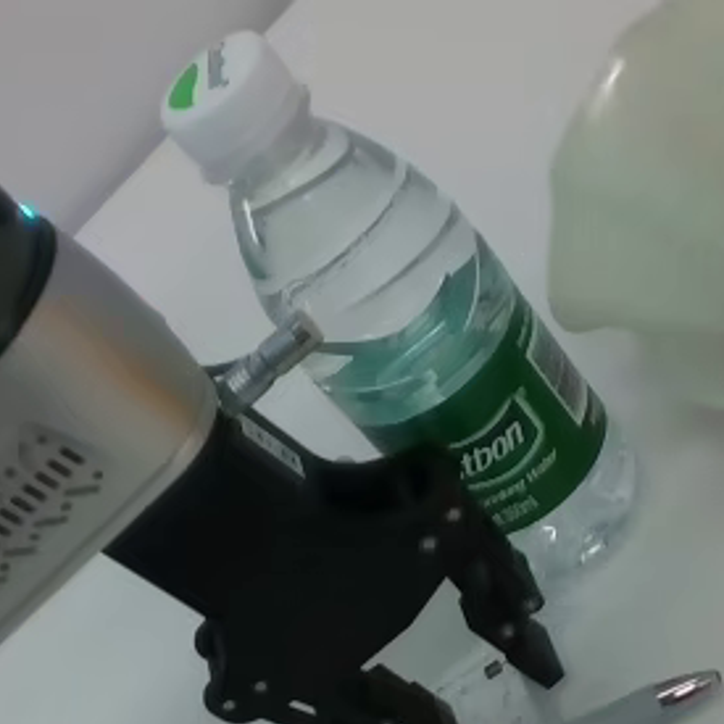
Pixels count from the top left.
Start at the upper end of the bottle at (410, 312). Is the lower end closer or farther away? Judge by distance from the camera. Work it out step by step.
Ends: lower (615, 544); upper (191, 63)
Axis, upper to lower (right, down, forward): x=0.64, y=0.68, z=0.35
Result: farther away

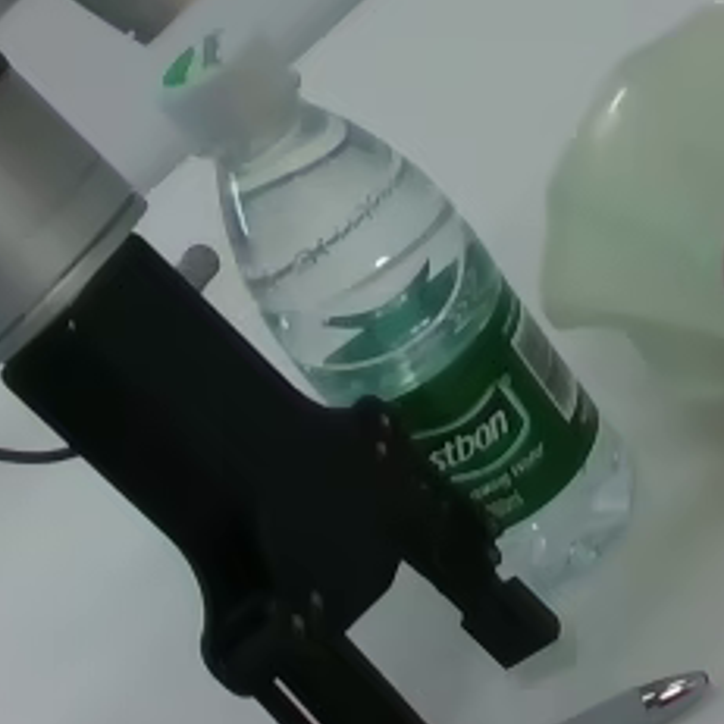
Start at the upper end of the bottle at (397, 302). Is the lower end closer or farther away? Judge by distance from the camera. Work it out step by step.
Ends: lower (609, 549); upper (184, 53)
Axis, upper to lower (right, down, forward): x=0.63, y=0.72, z=0.29
Result: farther away

